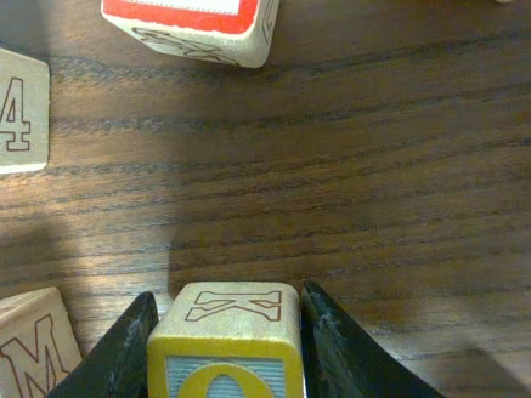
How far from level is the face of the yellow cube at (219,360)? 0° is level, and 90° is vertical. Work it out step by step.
Normal (right, down, forward): x=-0.03, y=0.13, z=-0.99
Up: x=-0.08, y=0.13, z=-0.99
Result: 3 degrees.
